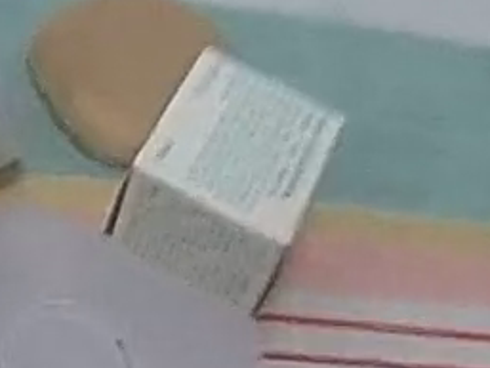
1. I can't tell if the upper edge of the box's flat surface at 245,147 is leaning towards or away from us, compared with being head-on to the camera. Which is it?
away from us
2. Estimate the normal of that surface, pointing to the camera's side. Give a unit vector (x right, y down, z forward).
[0.27, -0.63, -0.73]
